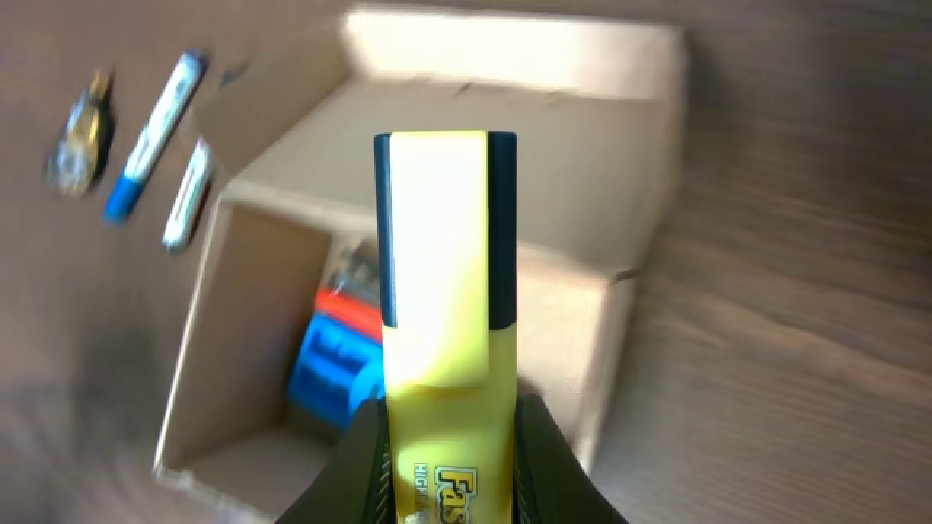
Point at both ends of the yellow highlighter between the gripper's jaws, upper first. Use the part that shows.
(450, 131) and (453, 523)

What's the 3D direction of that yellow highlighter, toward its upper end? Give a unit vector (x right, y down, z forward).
(0.00, -0.99, -0.15)

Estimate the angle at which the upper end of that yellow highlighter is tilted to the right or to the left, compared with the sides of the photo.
0°

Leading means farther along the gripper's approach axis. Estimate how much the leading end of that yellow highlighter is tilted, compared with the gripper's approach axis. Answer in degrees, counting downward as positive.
-74

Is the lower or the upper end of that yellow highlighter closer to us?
upper

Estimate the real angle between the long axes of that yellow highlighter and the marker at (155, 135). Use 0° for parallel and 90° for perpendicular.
29°

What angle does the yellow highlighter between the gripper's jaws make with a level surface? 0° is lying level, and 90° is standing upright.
14°

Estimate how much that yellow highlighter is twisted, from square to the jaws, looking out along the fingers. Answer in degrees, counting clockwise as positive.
-1

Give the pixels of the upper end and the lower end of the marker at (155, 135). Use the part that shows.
(198, 50) and (111, 222)

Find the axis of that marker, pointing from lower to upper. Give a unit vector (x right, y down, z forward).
(0.48, -0.88, -0.04)

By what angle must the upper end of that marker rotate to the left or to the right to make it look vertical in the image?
turn it 27° left

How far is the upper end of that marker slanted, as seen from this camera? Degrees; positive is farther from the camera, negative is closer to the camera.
-6

